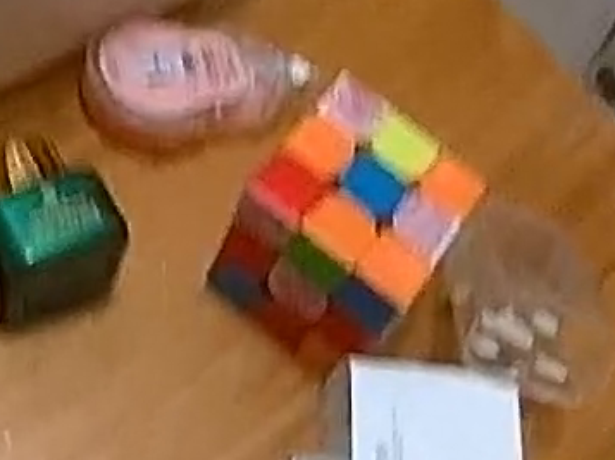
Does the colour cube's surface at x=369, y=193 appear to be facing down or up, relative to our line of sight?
up
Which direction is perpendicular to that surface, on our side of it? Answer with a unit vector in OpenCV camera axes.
x=0.30, y=-0.50, z=-0.81
